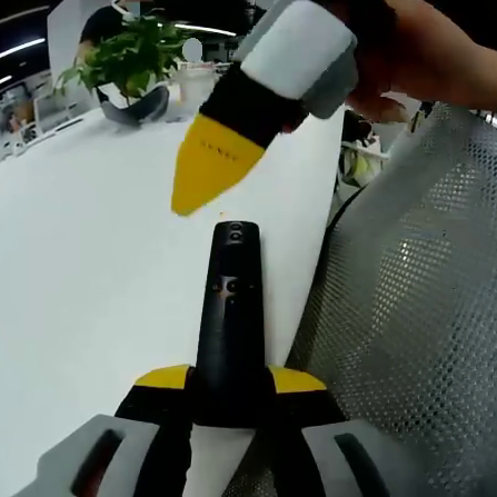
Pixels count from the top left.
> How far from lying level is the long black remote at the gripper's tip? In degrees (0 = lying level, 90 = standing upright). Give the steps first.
Ends: upper [235, 221]; lower [228, 427]
Axis, lower to upper (right, down, forward): [-0.01, -0.76, 0.65]
Up: [0.04, -0.69, -0.72]
Result: 3°.
